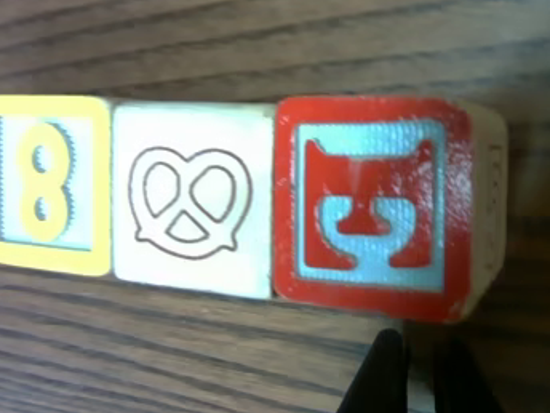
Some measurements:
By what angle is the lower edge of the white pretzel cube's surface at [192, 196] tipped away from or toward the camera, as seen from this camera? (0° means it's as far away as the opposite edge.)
5° away from the camera
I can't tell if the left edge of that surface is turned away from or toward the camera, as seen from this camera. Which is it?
Away from the camera
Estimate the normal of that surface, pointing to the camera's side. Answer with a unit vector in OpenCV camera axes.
x=-0.53, y=0.09, z=-0.84
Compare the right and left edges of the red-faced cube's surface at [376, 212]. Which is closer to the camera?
The right edge
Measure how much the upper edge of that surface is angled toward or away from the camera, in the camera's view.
7° toward the camera
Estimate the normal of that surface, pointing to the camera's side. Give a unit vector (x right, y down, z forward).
x=-0.54, y=0.10, z=-0.83
